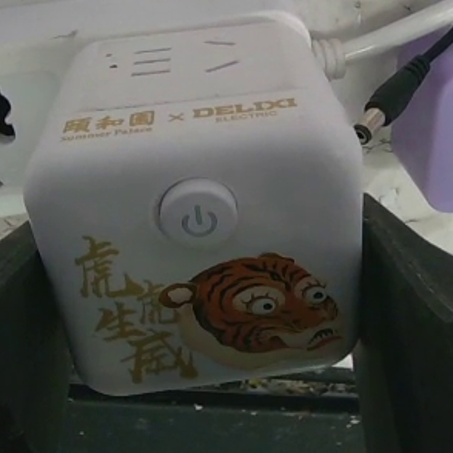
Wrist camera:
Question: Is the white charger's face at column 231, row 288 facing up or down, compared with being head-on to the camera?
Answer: Down.

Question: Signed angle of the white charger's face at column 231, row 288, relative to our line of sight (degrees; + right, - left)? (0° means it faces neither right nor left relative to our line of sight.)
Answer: 4

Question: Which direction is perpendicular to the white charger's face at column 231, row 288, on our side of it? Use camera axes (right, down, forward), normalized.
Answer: x=0.05, y=0.55, z=-0.83

